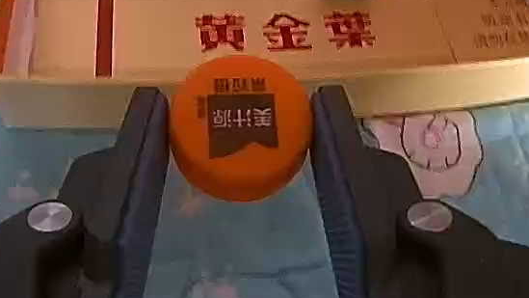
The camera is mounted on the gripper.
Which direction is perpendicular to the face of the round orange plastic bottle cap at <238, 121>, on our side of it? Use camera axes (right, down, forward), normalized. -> [0.06, -0.32, -0.95]
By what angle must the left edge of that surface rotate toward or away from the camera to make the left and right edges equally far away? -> turn it 2 deg away from the camera
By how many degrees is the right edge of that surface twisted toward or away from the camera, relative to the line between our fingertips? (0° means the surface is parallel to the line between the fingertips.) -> 1 deg away from the camera
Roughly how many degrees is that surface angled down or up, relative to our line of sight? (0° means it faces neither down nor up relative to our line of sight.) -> 21 deg up
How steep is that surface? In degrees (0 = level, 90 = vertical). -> 10 deg
